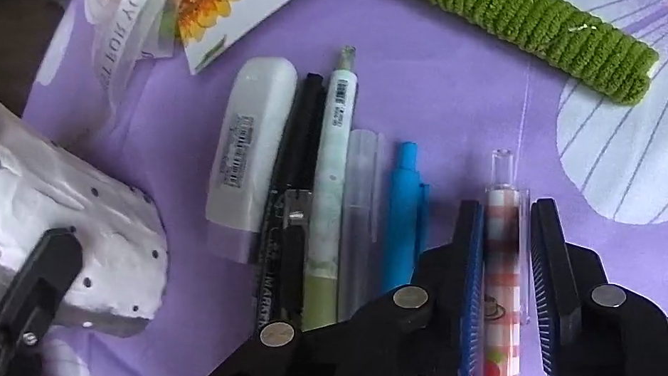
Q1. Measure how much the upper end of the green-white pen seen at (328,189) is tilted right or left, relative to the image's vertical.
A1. 7 degrees right

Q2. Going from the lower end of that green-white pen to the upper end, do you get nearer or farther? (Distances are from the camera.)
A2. Farther

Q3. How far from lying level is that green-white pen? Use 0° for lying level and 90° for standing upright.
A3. 0 degrees

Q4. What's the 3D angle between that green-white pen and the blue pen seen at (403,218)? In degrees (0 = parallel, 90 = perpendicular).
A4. 2 degrees

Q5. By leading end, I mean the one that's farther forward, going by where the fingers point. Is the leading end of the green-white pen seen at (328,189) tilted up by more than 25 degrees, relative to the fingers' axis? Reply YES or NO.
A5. YES

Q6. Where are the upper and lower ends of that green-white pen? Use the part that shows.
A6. (351,48) and (318,332)

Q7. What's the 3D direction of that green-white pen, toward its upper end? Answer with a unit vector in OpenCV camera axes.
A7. [0.13, -0.97, 0.21]

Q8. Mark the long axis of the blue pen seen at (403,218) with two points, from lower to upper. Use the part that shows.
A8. (399,294) and (409,141)

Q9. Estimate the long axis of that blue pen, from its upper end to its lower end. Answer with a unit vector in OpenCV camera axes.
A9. [-0.14, 0.96, -0.25]

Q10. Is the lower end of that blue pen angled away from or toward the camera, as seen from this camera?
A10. Toward

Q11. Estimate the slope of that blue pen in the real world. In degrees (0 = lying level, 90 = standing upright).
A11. 2 degrees

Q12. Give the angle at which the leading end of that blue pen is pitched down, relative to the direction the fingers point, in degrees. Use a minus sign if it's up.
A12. -47

